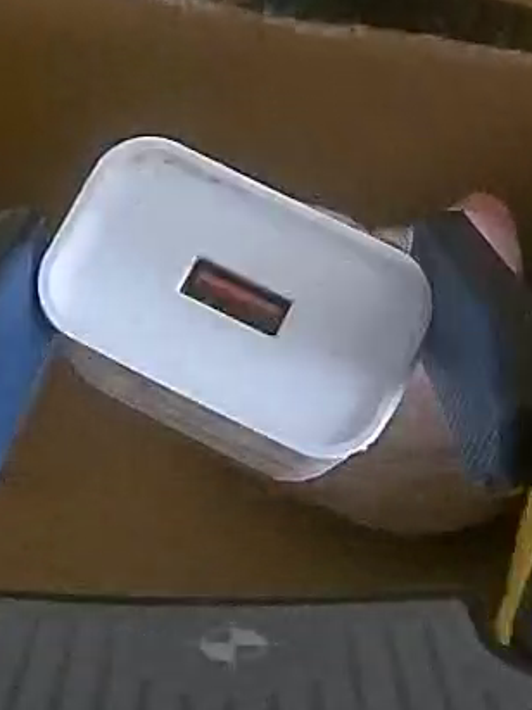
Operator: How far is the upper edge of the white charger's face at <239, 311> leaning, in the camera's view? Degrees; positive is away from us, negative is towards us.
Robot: 12
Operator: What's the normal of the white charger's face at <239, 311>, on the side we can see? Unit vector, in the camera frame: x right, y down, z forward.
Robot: x=0.02, y=-0.18, z=-0.98
